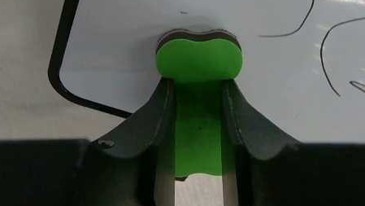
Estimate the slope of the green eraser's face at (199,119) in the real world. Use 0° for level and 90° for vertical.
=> 22 degrees
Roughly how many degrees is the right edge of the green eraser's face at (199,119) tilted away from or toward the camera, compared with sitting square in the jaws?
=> Away from the camera by 6 degrees
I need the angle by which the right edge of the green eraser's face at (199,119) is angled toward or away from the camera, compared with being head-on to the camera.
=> Away from the camera by 6 degrees
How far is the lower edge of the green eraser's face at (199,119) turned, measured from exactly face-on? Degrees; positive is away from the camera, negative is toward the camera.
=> 33
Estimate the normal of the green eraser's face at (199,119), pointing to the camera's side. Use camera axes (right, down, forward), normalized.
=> (0.04, 0.51, -0.86)
